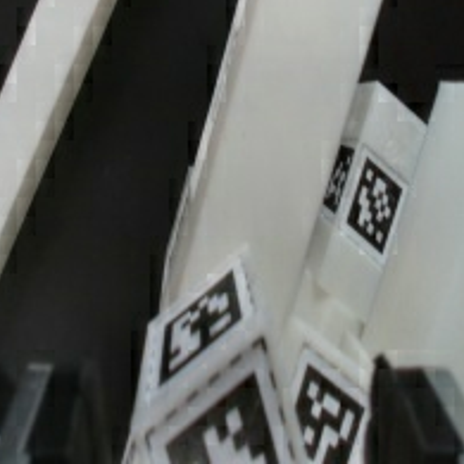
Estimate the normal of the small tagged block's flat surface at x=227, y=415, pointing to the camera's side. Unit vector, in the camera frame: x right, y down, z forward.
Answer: x=0.11, y=0.21, z=-0.97
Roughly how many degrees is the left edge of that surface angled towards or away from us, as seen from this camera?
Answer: 6° towards us
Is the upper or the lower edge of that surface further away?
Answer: The lower edge
